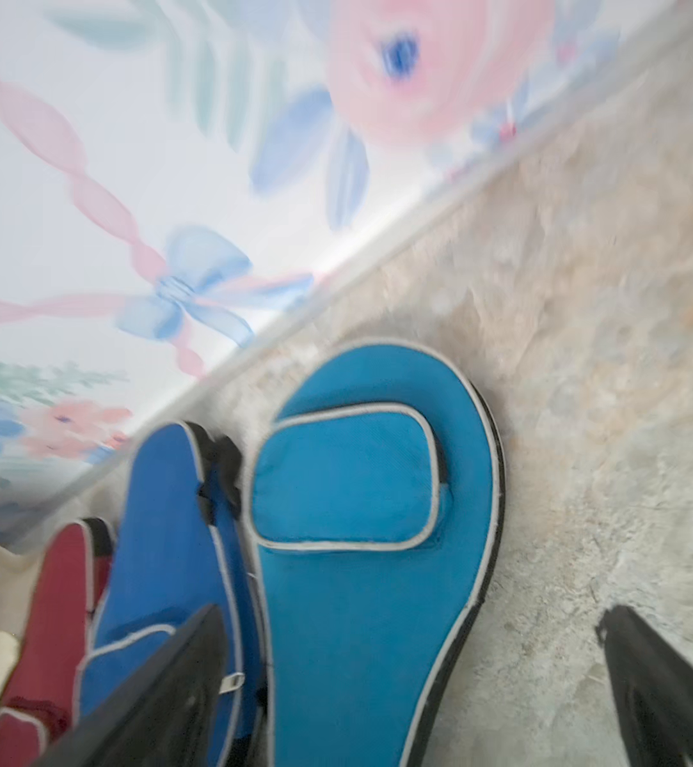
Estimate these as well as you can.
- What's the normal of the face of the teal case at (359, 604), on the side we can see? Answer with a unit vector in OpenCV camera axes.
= (-0.66, -0.19, -0.73)
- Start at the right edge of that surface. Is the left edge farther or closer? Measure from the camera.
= Farther
